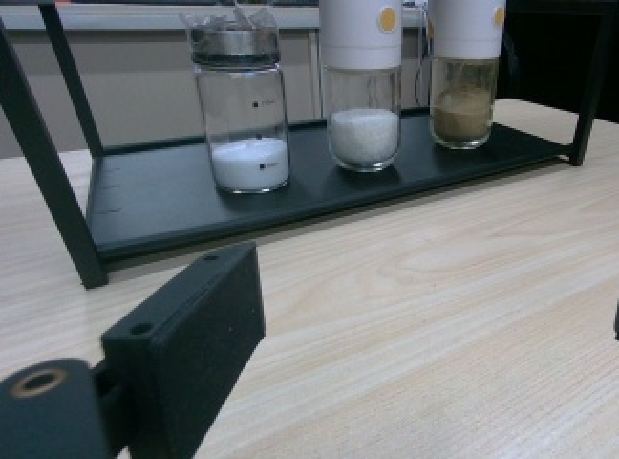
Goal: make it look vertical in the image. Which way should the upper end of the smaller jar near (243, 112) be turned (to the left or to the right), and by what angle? turn it 7° right
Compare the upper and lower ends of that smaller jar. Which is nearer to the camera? upper
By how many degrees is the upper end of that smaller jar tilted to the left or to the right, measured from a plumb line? 2° right
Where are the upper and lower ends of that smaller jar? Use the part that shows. (233, 21) and (253, 193)
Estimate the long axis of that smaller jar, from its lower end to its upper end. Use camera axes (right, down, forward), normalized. (-0.05, -0.89, -0.45)
